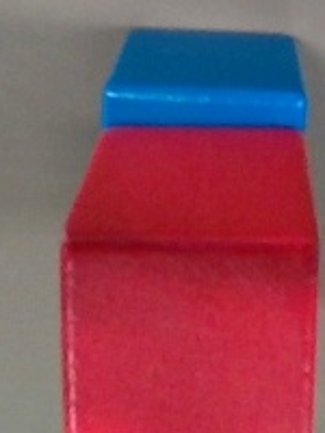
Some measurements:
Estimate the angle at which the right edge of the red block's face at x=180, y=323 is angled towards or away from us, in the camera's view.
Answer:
Towards us by 3°.
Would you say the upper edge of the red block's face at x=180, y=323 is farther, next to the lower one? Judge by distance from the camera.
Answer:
No.
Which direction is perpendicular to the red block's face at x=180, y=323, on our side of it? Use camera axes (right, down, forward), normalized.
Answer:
(-0.06, 0.45, -0.89)
